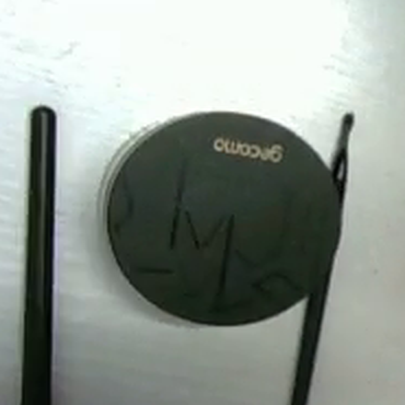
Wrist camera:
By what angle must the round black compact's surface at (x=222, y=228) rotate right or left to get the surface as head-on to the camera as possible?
Turn it left by 9°
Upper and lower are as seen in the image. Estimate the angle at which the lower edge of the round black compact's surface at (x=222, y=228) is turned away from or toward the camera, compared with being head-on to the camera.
Away from the camera by 7°
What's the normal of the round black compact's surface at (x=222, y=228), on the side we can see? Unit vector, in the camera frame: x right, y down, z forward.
(0.13, 0.10, -0.99)
